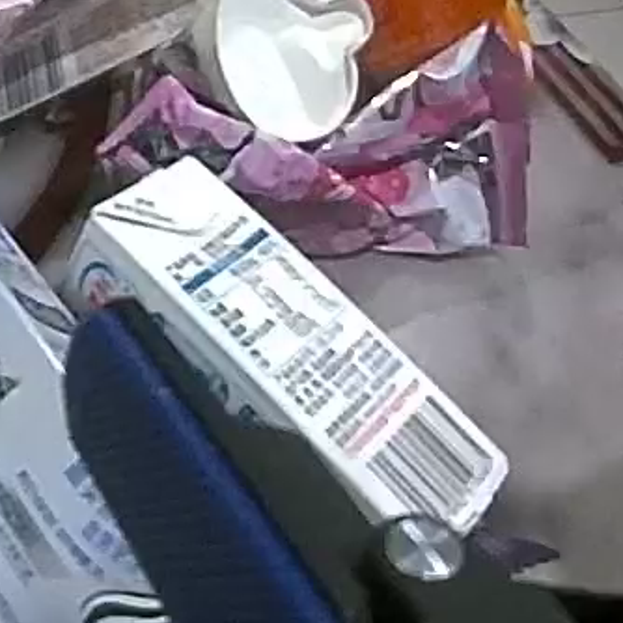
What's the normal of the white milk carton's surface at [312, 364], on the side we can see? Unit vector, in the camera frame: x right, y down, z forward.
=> [0.44, -0.61, -0.66]
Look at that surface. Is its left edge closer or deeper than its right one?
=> Closer
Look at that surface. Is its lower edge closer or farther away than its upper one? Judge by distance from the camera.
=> Closer
